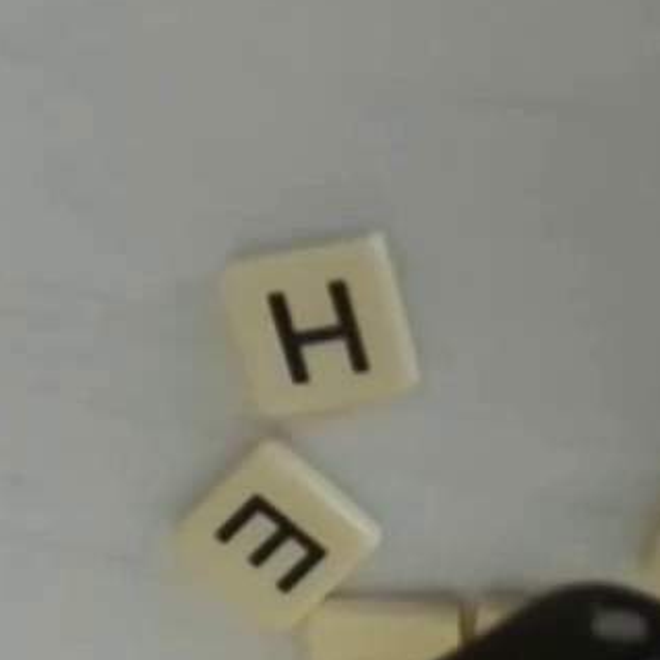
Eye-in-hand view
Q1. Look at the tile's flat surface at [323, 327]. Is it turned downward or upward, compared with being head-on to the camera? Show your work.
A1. Normal (right, down, forward): (-0.19, 0.37, -0.91)
Result: downward

